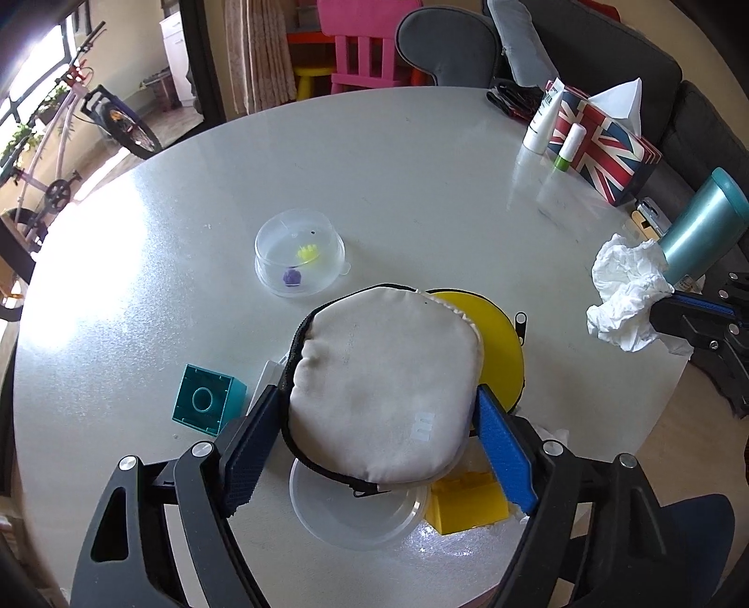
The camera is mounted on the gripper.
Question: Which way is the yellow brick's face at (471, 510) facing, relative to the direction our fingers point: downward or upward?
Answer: Up

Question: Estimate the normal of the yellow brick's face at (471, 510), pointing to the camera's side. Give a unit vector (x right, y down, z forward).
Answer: (0.03, -0.52, -0.85)

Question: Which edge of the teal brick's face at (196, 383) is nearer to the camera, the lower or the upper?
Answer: Lower

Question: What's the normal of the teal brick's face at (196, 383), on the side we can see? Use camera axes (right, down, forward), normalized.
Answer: (0.09, -0.42, -0.90)

